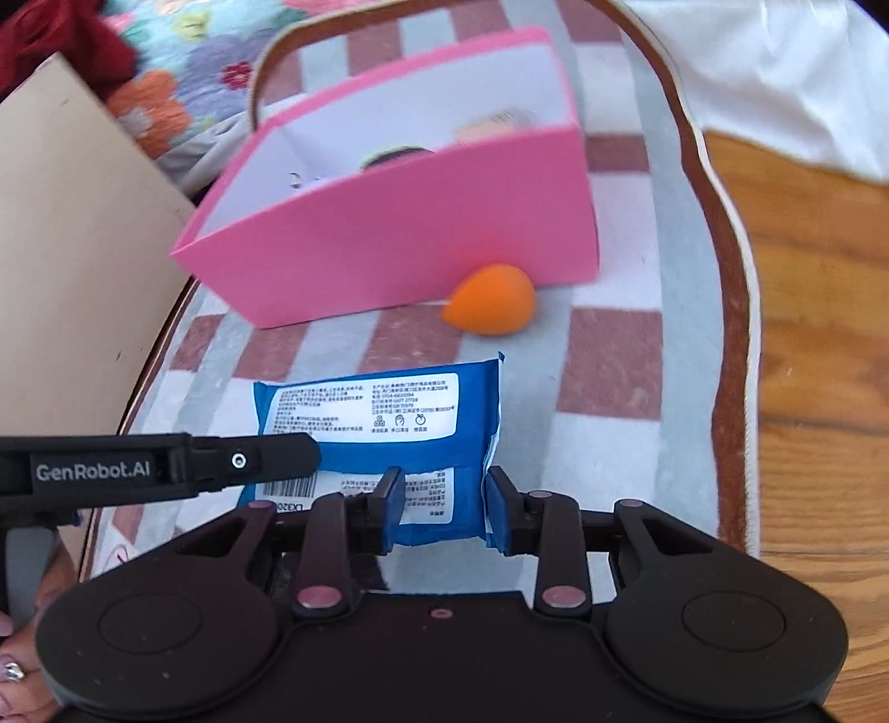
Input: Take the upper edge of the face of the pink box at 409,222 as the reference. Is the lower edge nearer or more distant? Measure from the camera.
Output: more distant
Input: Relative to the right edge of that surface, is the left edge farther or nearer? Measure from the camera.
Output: farther
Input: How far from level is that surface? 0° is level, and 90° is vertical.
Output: 89°
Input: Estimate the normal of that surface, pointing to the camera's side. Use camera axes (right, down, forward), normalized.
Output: (-0.13, 0.87, -0.47)
